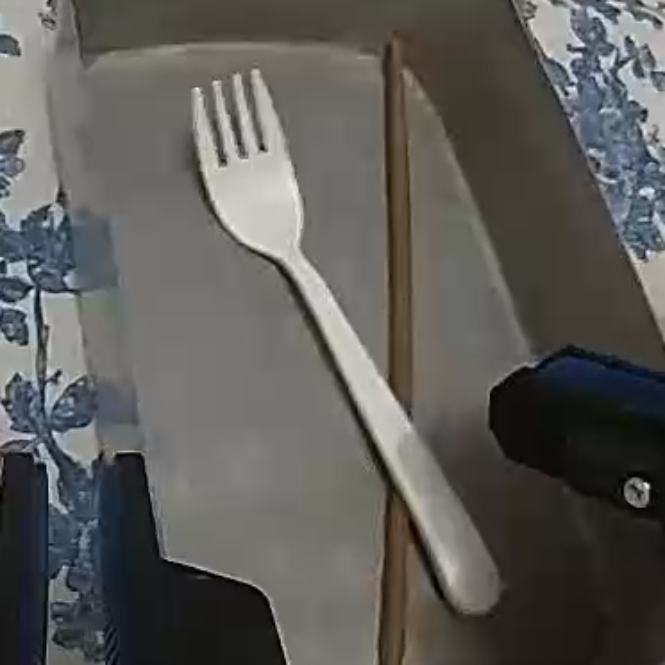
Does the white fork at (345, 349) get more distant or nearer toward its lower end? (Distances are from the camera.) nearer
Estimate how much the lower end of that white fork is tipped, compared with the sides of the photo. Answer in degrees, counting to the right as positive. 29
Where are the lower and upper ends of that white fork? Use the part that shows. (486, 613) and (195, 88)
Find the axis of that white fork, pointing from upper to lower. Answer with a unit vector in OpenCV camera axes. x=0.46, y=0.82, z=-0.33
